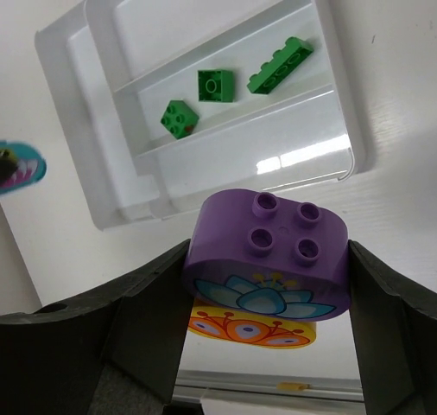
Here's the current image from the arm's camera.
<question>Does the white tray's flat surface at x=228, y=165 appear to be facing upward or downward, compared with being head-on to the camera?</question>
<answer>downward</answer>
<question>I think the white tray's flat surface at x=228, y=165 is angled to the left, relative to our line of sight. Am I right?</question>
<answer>yes</answer>
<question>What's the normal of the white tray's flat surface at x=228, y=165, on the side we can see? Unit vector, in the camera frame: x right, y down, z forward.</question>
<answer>[-0.60, 0.25, -0.76]</answer>
